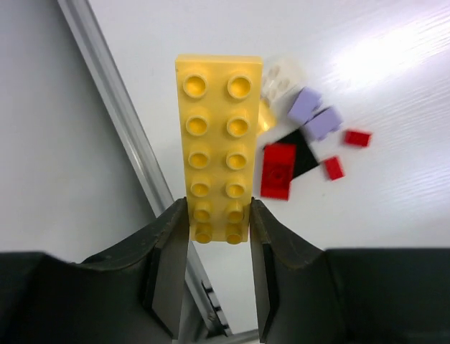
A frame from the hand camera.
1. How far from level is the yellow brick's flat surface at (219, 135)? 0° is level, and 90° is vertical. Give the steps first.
Normal (right, down, forward): (-0.06, 0.55, -0.83)
Up: (-0.17, 0.19, -0.97)
Result: 23 degrees
